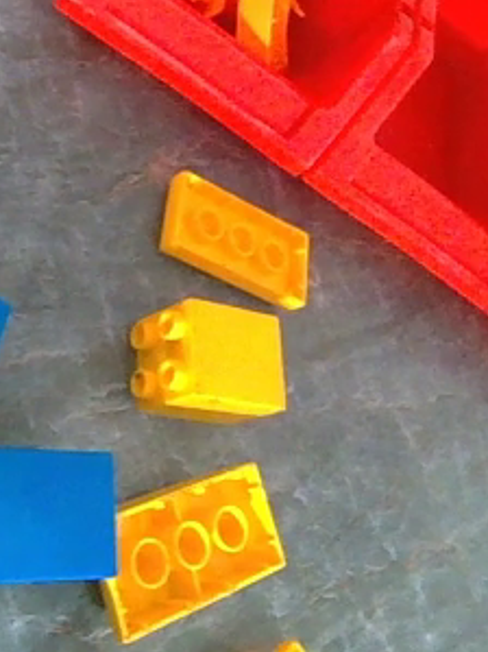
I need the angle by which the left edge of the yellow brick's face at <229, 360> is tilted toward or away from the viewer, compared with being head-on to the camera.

40° toward

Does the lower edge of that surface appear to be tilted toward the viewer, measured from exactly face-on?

yep

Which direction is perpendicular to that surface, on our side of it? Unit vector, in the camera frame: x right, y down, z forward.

x=0.64, y=-0.23, z=-0.73

